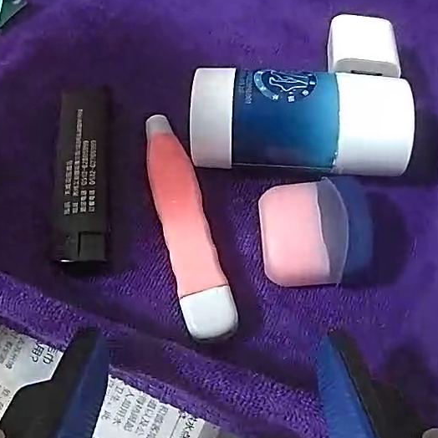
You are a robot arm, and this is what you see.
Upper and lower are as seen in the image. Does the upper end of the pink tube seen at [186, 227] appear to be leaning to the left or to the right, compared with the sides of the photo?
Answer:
Left.
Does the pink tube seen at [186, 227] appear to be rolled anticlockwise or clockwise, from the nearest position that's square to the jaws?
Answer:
Anticlockwise.
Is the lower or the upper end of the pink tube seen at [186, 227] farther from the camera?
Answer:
Upper.
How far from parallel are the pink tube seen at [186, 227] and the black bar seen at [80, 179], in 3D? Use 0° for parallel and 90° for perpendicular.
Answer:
12 degrees.
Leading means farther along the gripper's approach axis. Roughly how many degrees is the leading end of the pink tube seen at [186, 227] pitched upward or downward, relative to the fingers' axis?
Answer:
44 degrees up.
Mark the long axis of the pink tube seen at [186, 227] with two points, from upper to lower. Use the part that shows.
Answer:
[154, 115] and [220, 338]
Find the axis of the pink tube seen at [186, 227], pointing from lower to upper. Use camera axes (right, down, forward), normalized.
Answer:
x=-0.28, y=-0.83, z=0.49
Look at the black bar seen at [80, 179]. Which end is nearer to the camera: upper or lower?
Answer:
Lower.
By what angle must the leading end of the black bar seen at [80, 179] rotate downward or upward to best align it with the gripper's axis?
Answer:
Turn it 46 degrees down.
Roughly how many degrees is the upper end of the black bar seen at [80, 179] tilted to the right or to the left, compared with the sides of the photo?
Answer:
4 degrees right.
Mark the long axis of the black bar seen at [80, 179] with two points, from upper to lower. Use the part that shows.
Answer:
[88, 88] and [76, 270]
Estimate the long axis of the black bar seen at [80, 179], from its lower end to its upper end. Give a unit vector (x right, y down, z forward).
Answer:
x=-0.08, y=-0.88, z=0.47
